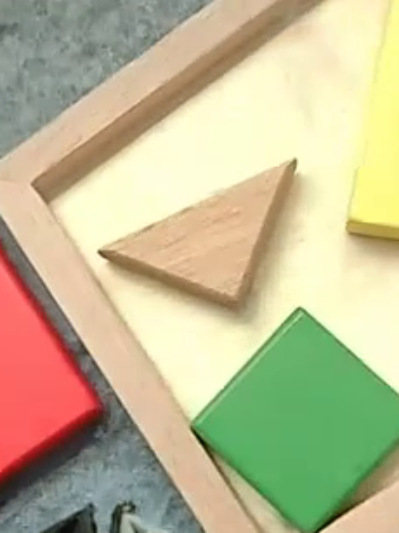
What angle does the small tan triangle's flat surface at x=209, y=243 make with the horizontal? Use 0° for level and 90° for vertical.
7°

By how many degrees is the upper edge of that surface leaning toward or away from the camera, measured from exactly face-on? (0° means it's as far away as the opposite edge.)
Away from the camera by 22°

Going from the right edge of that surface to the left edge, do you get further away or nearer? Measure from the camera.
Further away

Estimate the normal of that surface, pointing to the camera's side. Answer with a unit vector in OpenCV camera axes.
(-0.16, -0.34, -0.93)

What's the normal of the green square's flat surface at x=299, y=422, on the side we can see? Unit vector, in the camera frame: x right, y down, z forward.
(-0.12, -0.24, -0.96)

